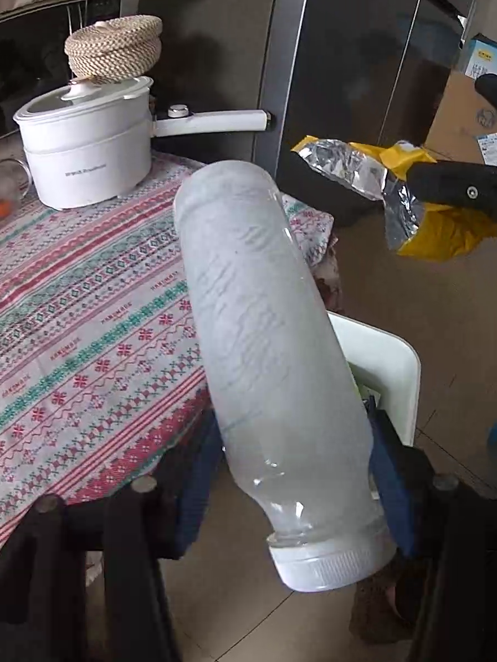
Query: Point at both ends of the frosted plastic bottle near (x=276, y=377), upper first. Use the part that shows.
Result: (x=213, y=163) and (x=346, y=586)
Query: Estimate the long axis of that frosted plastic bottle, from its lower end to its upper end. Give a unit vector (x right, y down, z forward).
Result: (-0.26, -0.90, 0.35)
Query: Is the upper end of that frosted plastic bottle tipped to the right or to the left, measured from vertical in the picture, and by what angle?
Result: left by 17°
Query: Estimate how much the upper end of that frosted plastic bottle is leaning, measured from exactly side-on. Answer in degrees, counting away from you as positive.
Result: 19
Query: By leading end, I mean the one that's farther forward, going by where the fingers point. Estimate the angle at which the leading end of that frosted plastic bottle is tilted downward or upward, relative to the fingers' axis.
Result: up by 56°
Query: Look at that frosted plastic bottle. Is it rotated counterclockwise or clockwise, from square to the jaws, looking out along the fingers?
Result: CCW
